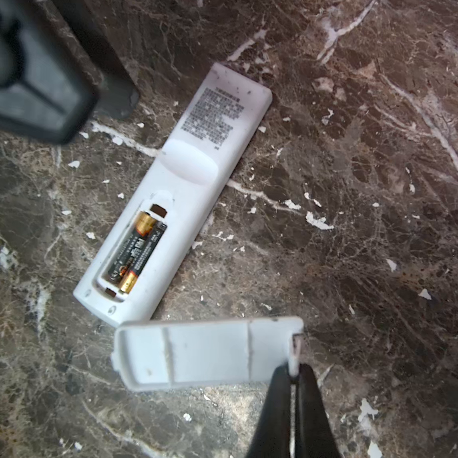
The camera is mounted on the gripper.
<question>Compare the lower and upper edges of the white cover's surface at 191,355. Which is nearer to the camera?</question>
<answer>Upper</answer>
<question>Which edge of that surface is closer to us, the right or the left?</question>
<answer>Right</answer>
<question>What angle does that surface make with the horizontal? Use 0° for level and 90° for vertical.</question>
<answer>25 deg</answer>
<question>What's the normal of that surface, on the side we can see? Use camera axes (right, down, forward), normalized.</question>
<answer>[-0.11, 0.24, -0.96]</answer>
